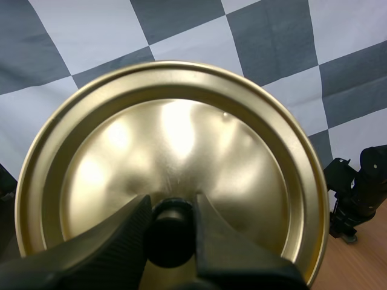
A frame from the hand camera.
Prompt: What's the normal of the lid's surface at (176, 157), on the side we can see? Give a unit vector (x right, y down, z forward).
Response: (-0.01, -0.03, -1.00)

